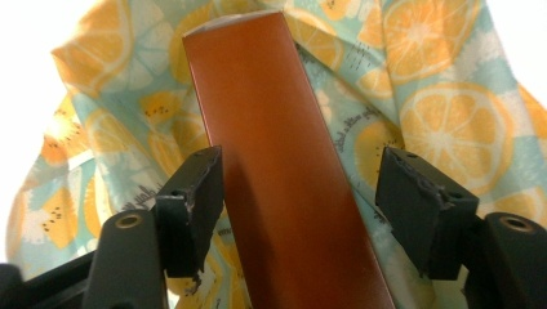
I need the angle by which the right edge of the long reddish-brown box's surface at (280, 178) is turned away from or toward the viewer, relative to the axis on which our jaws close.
0 degrees

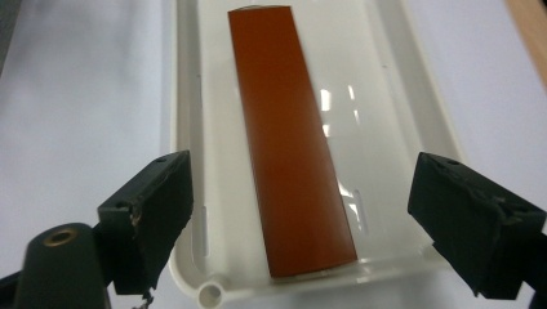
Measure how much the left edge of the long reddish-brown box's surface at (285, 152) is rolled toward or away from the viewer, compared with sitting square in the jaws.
Toward by 3 degrees

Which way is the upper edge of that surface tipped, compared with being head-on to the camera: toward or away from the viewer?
Away

